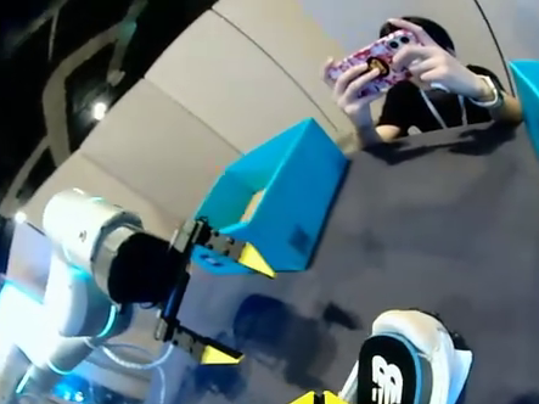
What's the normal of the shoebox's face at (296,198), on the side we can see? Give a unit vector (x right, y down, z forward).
(0.62, -0.21, -0.76)
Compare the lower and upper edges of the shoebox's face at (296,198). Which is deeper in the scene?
the upper edge
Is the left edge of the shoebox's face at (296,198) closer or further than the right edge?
closer
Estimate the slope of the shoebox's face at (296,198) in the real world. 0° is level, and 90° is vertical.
89 degrees
